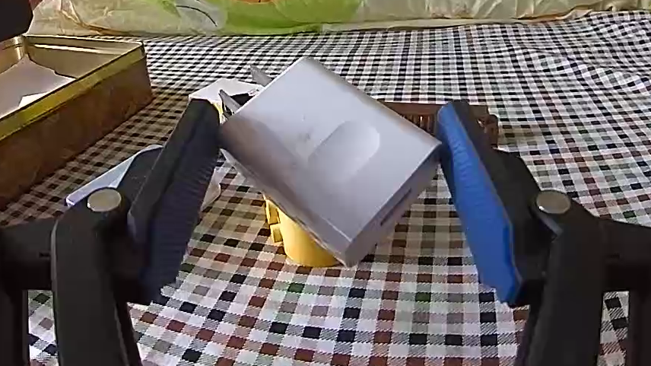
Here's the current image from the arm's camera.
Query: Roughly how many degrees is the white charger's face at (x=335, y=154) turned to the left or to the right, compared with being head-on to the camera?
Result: 6° to the left.
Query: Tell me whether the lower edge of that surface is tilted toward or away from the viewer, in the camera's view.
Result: Toward the viewer.
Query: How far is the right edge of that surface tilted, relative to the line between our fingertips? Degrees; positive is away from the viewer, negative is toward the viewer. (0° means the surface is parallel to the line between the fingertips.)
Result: -7
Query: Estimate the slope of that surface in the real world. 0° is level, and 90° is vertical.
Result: 34°.
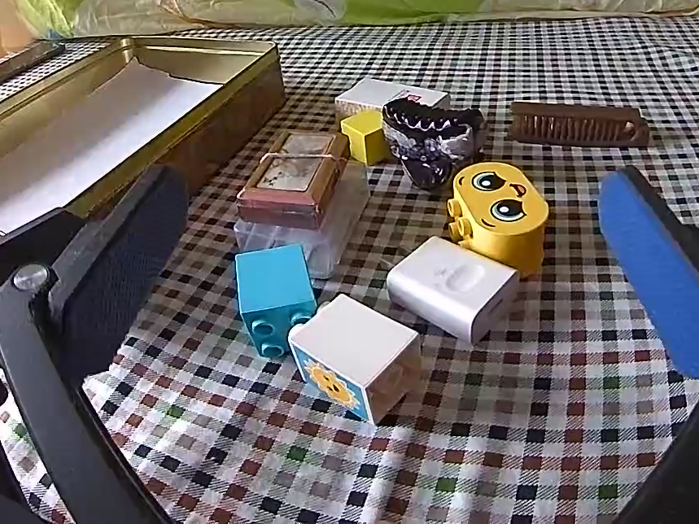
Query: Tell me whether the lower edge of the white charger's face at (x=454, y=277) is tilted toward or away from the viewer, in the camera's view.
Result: Toward the viewer.
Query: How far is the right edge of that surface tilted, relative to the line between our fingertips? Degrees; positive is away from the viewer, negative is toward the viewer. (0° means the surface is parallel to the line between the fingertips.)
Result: -7
